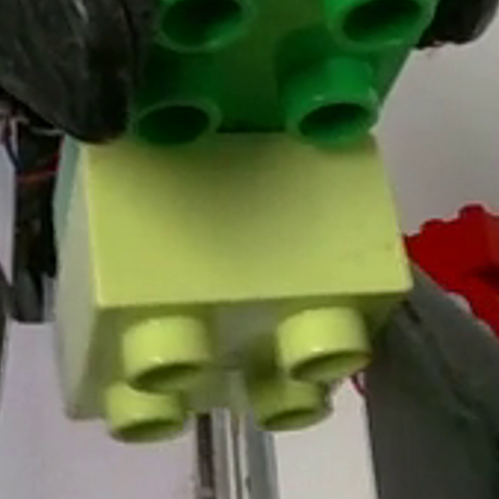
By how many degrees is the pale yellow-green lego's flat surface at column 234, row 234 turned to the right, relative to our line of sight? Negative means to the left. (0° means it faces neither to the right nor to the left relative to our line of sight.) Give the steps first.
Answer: Normal (right, down, forward): x=0.21, y=-0.32, z=-0.92
Result: 12
